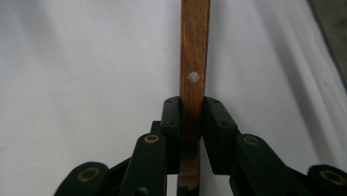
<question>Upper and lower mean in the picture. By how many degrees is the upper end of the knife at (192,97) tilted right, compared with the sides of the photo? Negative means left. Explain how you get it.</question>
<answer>Ends: upper (196,0); lower (187,195)
Result: 2</answer>
